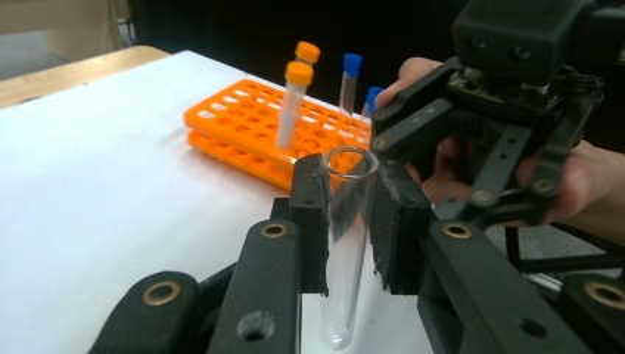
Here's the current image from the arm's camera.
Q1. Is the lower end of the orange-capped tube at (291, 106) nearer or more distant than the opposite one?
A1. more distant

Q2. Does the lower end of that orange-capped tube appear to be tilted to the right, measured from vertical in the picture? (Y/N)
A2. N

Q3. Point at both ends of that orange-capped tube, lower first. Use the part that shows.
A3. (281, 148) and (301, 62)

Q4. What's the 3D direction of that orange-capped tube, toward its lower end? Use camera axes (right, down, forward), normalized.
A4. (-0.23, 0.72, 0.65)

